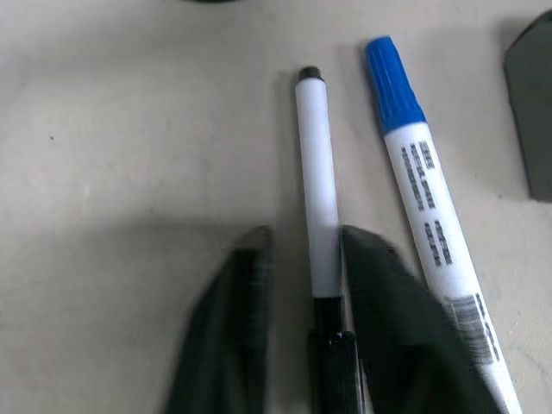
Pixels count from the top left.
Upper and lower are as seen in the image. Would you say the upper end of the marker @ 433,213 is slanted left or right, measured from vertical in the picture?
left
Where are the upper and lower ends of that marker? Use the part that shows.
372,41 and 502,413
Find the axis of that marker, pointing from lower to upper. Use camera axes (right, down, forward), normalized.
[-0.26, -0.95, 0.17]
